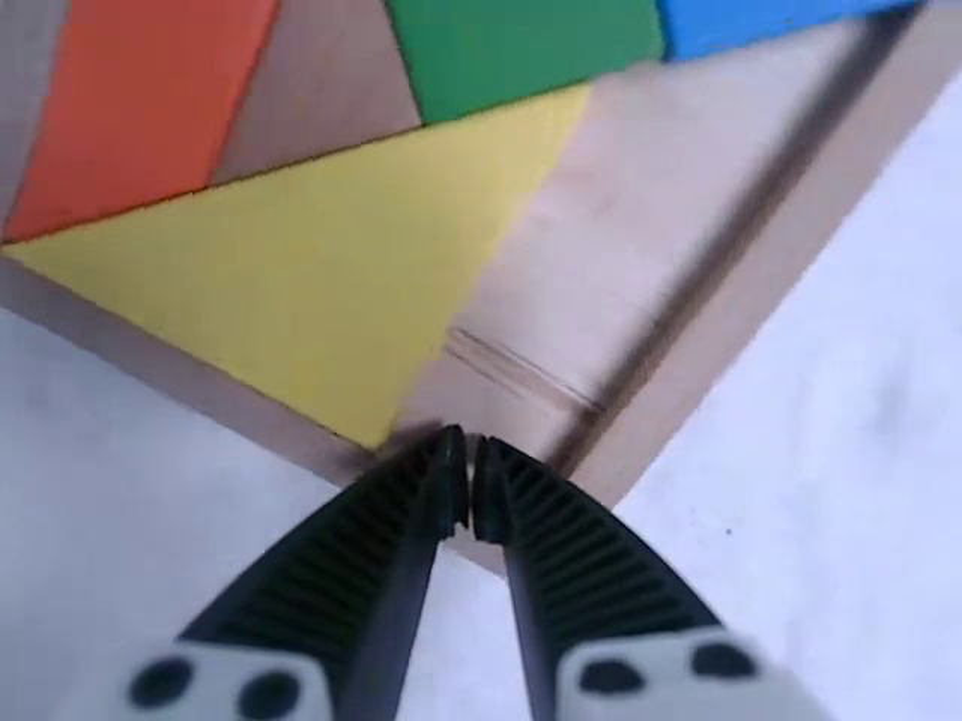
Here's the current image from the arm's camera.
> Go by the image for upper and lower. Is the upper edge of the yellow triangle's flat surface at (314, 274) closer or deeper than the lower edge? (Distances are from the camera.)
Closer
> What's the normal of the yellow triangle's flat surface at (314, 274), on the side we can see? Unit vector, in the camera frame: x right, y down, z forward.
[-0.02, 0.34, -0.94]
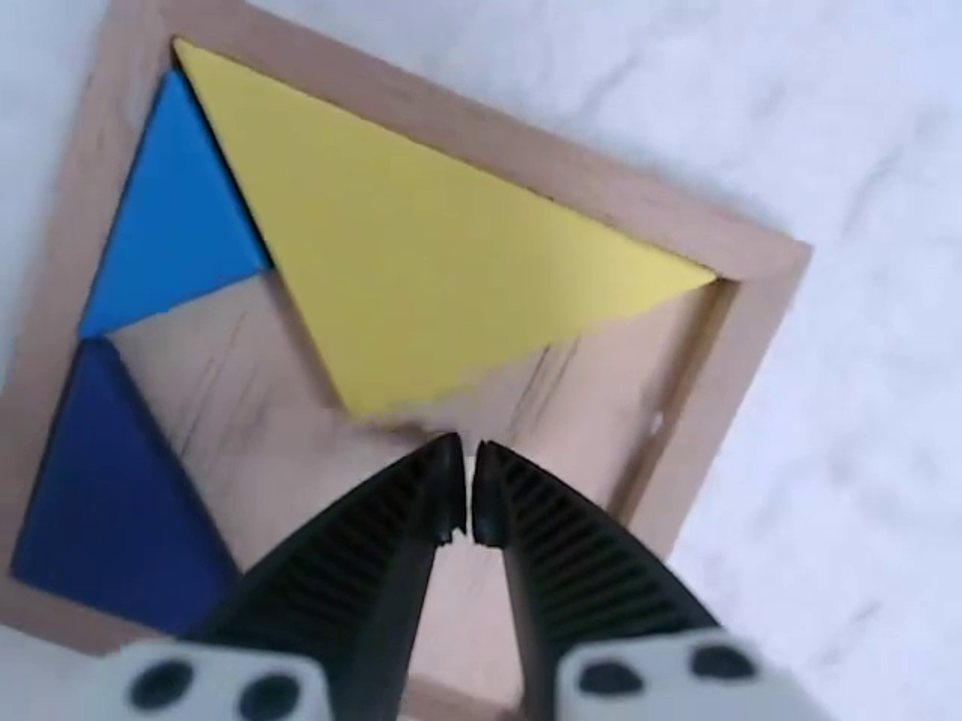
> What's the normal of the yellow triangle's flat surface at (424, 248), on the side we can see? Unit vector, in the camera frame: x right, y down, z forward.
[-0.02, 0.15, -0.99]
